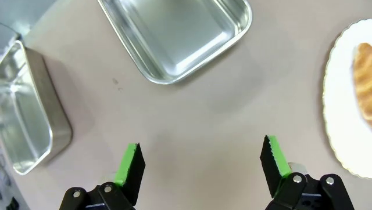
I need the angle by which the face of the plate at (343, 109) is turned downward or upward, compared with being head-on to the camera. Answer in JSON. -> {"direction": "down", "degrees": 1}
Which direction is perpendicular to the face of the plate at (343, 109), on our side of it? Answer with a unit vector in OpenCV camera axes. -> x=-0.12, y=0.00, z=-0.99
